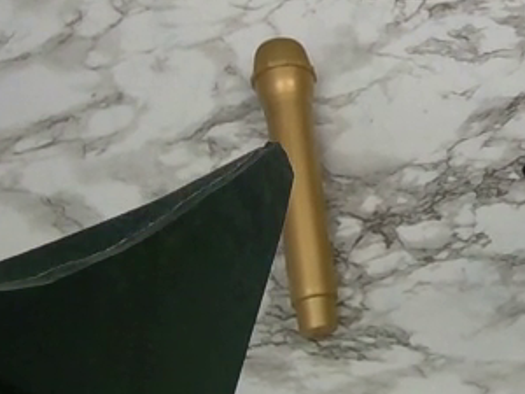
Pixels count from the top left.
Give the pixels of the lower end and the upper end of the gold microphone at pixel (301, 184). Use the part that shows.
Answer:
(323, 337) and (280, 37)
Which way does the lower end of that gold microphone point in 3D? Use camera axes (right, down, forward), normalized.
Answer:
(0.12, 0.91, -0.40)
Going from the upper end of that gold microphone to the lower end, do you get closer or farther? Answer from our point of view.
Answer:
closer
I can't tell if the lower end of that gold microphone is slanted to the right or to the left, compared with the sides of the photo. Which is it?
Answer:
to the right
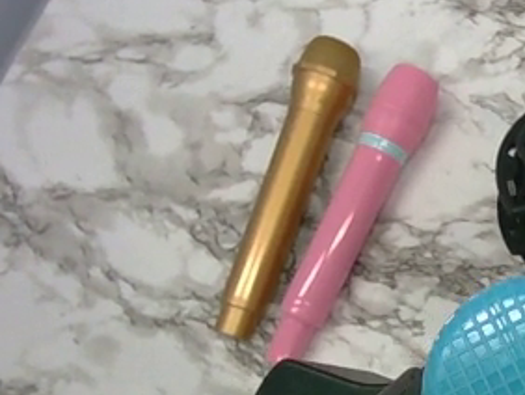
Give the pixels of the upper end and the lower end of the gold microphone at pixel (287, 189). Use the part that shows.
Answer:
(340, 41) and (234, 337)
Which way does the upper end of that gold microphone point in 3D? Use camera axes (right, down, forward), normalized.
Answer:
(0.33, -0.93, 0.18)
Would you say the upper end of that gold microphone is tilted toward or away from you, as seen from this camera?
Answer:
away from me
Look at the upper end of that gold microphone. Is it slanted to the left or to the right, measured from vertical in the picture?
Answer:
to the right
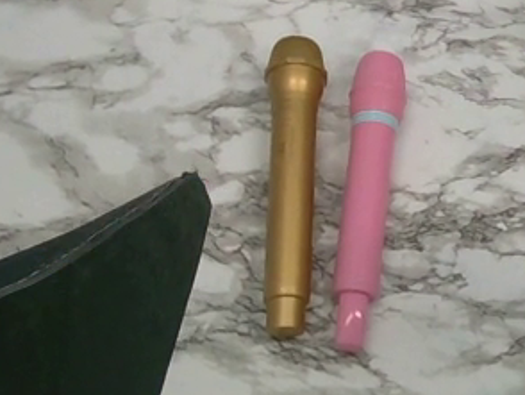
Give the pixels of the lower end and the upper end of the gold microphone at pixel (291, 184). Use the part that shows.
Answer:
(284, 338) and (299, 36)
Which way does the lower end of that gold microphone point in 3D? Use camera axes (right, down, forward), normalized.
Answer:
(-0.05, 0.92, -0.40)
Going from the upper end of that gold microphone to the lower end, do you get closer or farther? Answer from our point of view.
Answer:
closer
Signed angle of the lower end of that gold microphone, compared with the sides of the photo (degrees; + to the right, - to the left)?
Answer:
-3
